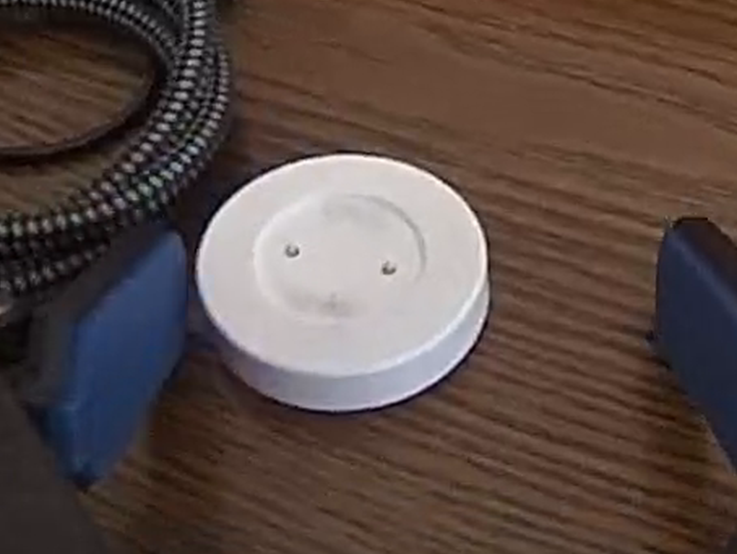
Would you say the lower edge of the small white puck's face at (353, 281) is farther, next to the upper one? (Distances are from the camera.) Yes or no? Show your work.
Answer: Normal (right, down, forward): x=-0.06, y=-0.61, z=-0.79
Result: no
